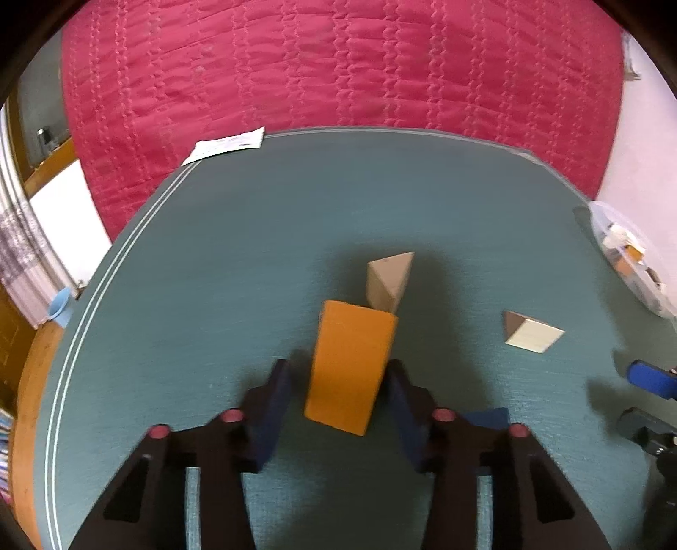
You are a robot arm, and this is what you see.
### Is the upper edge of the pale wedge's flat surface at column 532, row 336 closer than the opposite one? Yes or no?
Yes

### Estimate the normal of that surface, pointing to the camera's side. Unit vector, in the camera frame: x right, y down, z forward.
x=-0.35, y=0.67, z=-0.66

